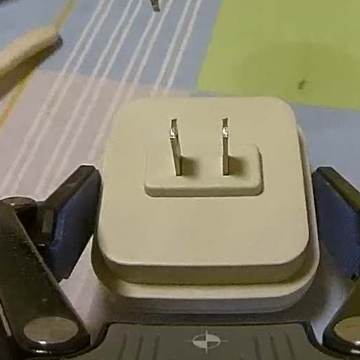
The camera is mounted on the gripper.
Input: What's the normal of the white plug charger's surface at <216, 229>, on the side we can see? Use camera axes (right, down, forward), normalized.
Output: x=-0.08, y=-0.55, z=-0.83
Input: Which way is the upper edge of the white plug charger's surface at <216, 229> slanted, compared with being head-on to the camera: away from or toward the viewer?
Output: away
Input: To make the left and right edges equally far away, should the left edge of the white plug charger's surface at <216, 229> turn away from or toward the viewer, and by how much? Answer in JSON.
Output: {"turn": "toward", "degrees": 1}
